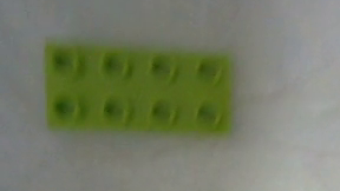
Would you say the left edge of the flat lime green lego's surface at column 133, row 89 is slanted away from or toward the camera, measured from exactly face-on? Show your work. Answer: Normal (right, down, forward): [-0.16, -0.13, -0.98]
Result: away
